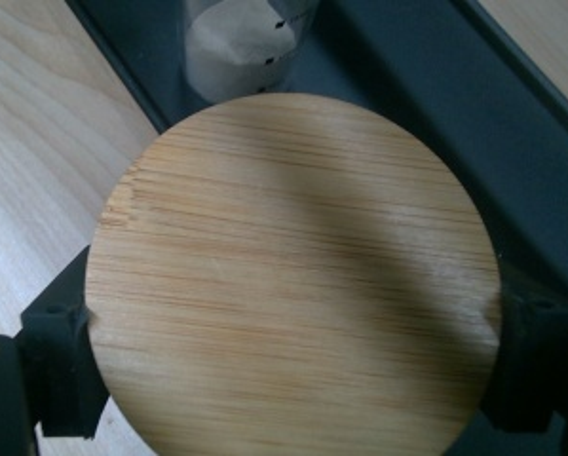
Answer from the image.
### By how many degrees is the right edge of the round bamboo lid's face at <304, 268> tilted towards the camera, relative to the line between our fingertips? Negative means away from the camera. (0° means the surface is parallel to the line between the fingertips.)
-1

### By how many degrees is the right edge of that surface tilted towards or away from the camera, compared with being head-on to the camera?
Away from the camera by 10°

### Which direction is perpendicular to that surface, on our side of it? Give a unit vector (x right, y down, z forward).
[0.13, -0.12, -0.98]

